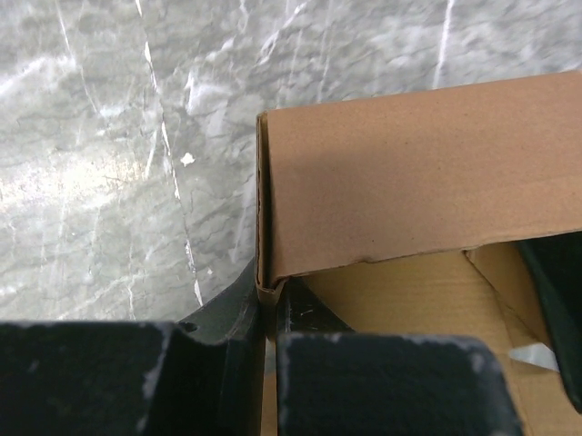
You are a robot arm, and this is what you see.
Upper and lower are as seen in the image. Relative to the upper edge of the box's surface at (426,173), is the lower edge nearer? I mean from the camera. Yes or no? yes
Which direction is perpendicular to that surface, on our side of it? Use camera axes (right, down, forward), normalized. x=-0.05, y=-0.52, z=-0.85
